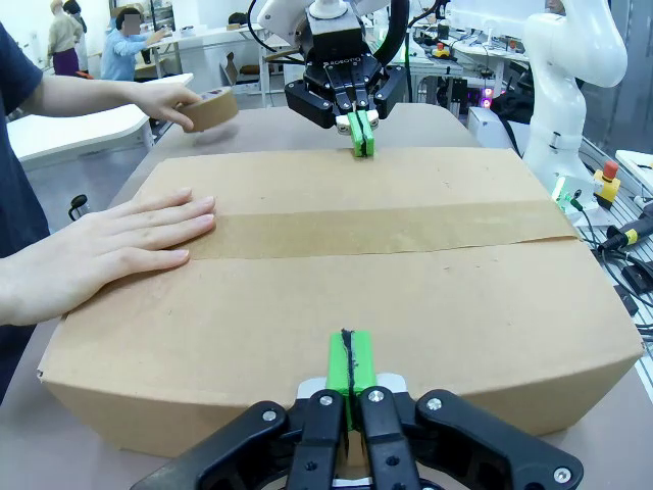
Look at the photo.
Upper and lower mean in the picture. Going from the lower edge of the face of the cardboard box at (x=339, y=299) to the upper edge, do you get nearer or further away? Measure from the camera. Further away
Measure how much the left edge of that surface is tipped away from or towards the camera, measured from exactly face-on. 1 degree away
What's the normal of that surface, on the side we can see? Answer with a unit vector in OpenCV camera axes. (-0.03, -0.77, -0.64)
